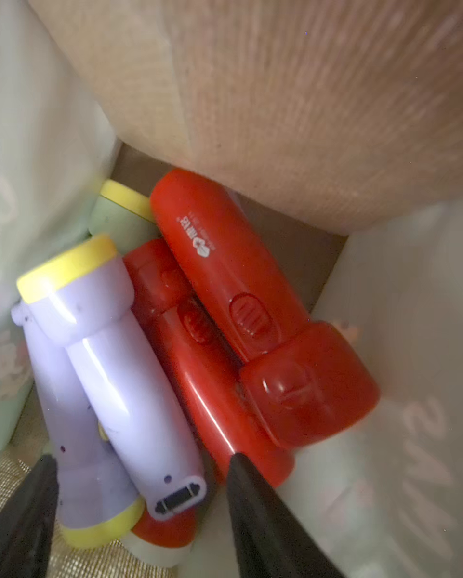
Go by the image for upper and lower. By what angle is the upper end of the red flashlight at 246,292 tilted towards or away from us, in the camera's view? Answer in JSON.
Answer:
{"direction": "away", "degrees": 9}
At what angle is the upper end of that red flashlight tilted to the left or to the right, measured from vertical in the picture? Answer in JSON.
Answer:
{"direction": "left", "degrees": 34}
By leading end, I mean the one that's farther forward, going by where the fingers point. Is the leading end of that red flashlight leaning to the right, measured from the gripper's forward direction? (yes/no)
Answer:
No
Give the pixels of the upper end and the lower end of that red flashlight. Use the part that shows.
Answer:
166,174 and 340,431
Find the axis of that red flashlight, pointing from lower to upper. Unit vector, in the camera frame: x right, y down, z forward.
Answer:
[-0.56, -0.81, 0.16]
